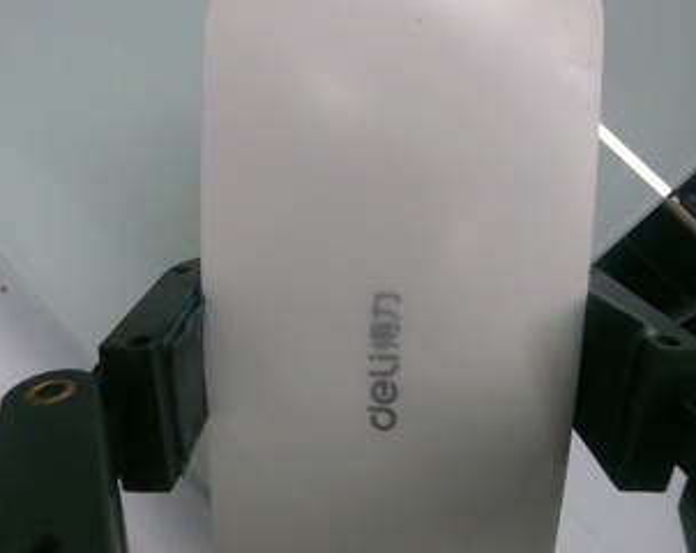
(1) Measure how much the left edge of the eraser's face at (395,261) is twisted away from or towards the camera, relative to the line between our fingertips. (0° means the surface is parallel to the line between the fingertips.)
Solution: Away from the camera by 4°.
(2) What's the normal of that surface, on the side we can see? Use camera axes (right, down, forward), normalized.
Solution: [-0.05, 0.12, -0.99]
